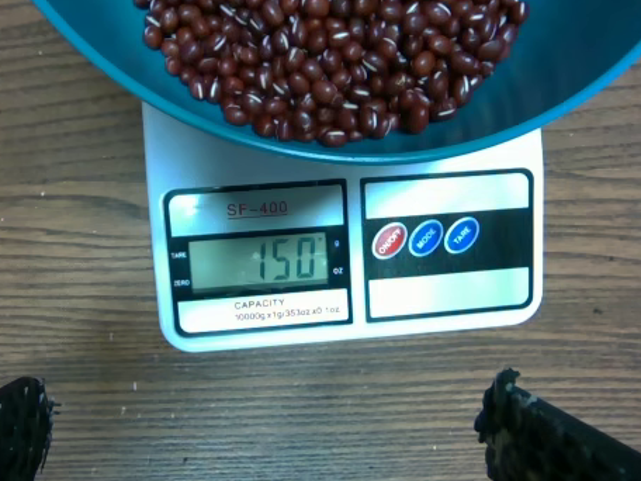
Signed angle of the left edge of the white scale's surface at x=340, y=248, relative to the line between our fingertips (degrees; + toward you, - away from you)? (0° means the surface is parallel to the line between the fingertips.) 3
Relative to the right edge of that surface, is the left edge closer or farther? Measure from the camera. closer
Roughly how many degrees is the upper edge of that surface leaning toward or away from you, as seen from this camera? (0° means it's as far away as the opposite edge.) toward me by 6°
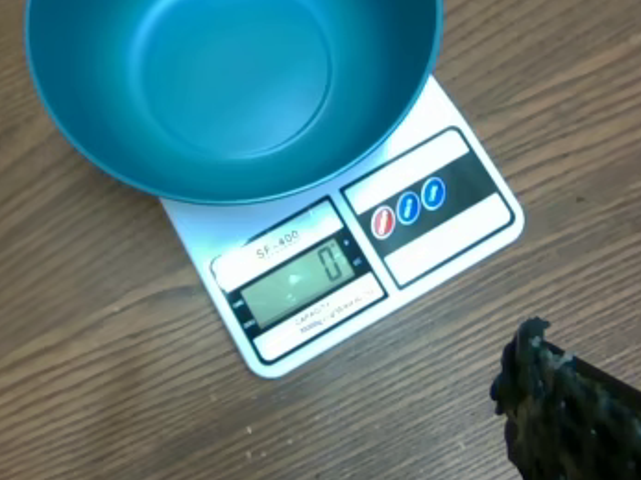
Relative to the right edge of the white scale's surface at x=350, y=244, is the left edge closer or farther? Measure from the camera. closer
